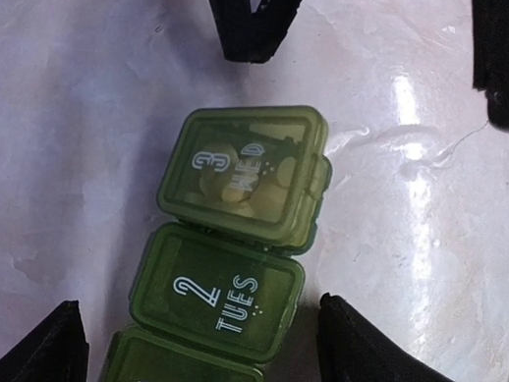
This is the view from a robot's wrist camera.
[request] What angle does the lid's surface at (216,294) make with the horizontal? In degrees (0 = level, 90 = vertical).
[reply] 3 degrees
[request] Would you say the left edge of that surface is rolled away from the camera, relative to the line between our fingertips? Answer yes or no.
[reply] yes
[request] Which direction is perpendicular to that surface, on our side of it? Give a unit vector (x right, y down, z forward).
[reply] [-0.02, -0.20, -0.98]
